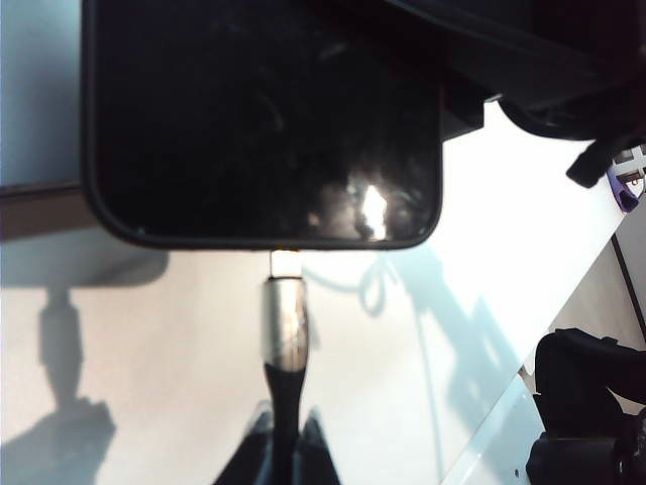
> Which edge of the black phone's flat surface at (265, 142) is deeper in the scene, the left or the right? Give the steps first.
Normal (right, down, forward): [0.43, 0.00, -0.90]
Result: right
